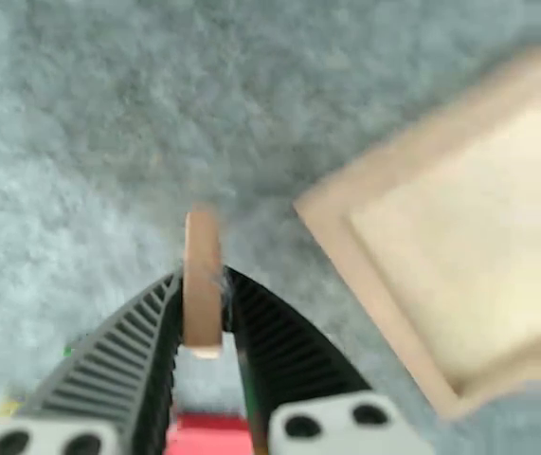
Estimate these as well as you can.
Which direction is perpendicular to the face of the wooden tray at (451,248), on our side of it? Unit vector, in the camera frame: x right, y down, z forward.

(0.12, 0.50, -0.86)

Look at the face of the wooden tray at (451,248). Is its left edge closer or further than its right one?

Closer

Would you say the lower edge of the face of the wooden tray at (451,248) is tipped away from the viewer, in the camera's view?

Yes

